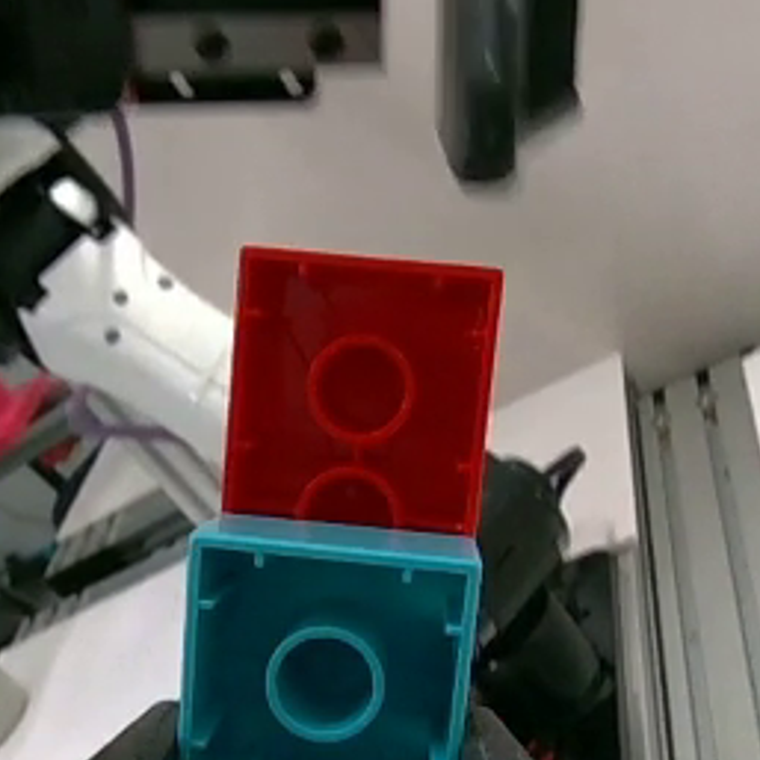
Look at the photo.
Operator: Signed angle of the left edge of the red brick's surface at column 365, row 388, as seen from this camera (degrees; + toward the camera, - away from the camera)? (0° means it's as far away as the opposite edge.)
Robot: -5
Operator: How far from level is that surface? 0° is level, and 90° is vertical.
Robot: 64°
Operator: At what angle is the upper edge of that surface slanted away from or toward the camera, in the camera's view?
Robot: 1° away from the camera
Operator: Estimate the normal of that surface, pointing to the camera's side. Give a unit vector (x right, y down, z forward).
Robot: (-0.08, -0.02, -1.00)
